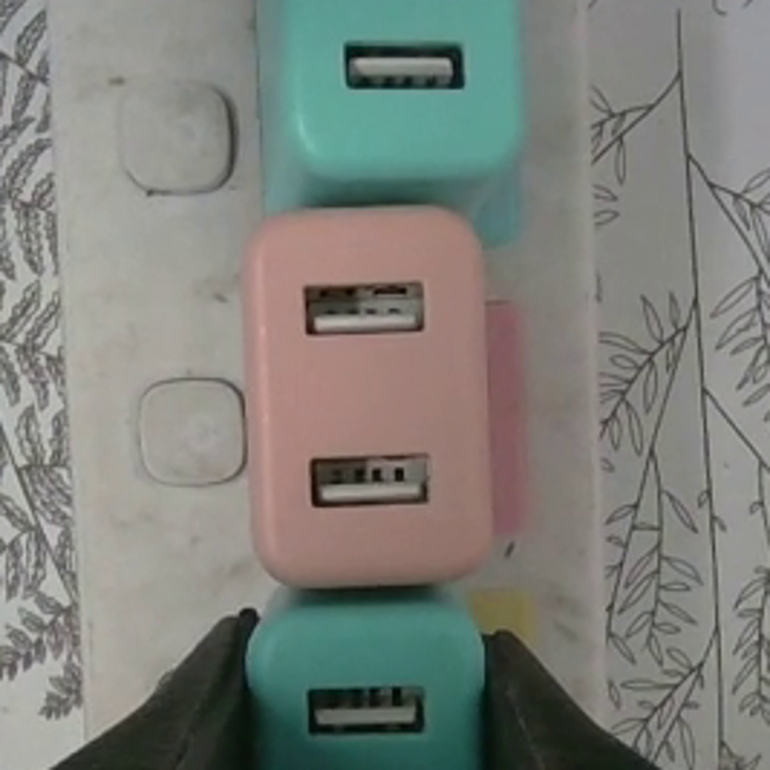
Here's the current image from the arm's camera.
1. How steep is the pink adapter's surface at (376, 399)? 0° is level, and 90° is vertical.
2 deg
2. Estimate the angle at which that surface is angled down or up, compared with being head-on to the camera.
4 deg up
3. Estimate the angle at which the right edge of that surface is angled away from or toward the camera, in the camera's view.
2 deg away
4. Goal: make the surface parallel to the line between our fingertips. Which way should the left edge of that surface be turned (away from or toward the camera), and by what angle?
Turn it 3 deg away from the camera
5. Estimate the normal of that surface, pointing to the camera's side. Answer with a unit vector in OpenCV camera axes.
x=0.05, y=-0.08, z=-1.00
